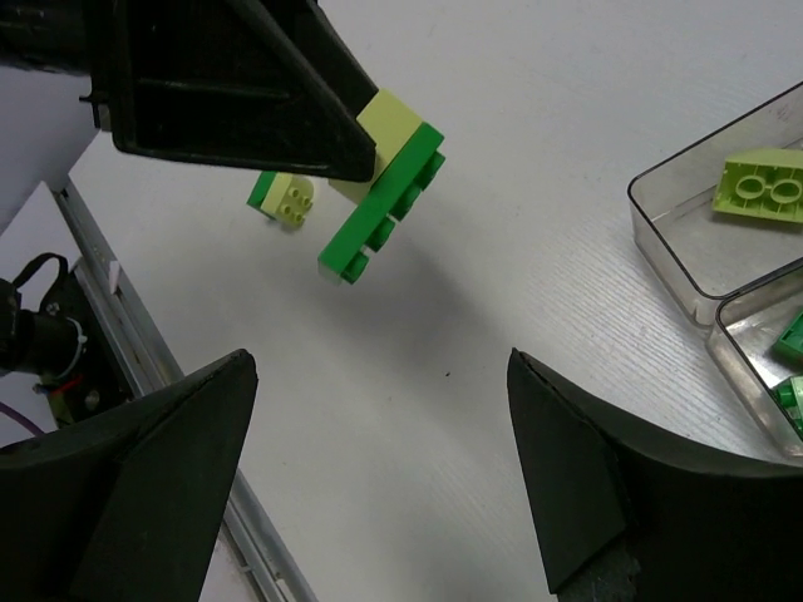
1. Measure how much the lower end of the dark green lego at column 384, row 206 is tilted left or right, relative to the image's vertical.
Left by 37°.
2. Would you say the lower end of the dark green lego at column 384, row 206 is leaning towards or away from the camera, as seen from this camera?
Towards the camera.
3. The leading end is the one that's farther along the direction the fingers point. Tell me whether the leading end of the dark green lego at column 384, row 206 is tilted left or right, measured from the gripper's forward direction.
Right.
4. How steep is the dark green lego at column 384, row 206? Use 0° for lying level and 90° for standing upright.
11°.
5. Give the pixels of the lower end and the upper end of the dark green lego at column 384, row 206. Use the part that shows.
column 331, row 276 and column 440, row 133
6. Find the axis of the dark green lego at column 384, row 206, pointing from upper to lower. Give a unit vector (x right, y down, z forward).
[-0.57, 0.80, -0.19]
